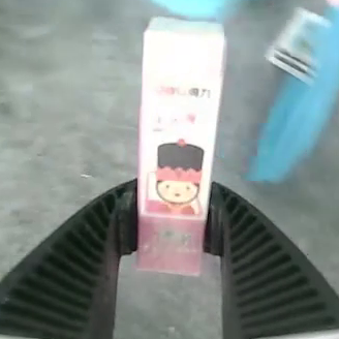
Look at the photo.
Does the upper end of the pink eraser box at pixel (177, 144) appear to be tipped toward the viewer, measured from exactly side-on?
yes

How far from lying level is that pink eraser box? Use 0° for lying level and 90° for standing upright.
18 degrees

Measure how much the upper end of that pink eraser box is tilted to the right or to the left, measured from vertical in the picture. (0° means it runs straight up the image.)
right by 6 degrees

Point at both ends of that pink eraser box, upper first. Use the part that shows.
(190, 20) and (164, 273)

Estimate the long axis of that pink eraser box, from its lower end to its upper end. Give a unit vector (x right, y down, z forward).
[0.08, -0.88, -0.46]

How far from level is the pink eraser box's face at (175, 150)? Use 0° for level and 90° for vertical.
19 degrees

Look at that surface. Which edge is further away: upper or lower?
lower

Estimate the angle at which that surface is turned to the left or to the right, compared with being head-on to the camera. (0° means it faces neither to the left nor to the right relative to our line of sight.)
left by 3 degrees

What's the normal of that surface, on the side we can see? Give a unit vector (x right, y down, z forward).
[-0.05, 0.45, -0.89]

